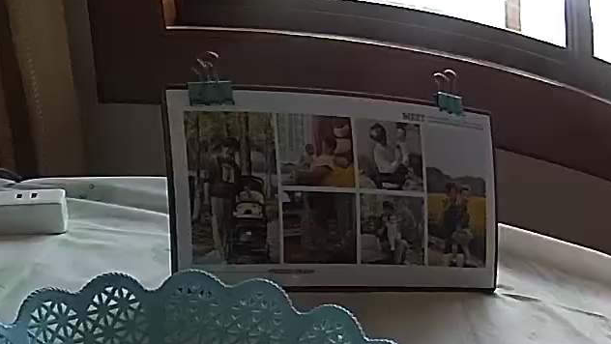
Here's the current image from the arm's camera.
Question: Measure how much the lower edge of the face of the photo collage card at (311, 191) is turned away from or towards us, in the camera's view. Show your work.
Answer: Normal (right, down, forward): [0.37, -0.05, -0.93]
Result: Towards by 1°

